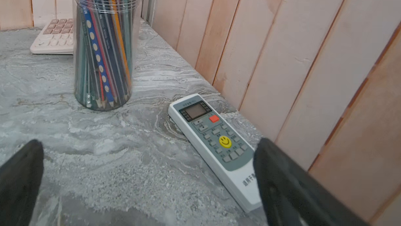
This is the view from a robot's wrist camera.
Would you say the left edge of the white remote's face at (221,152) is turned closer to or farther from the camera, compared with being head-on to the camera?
closer
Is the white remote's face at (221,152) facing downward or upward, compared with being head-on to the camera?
up
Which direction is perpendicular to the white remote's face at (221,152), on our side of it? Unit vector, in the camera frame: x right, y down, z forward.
(0.24, -0.70, -0.67)
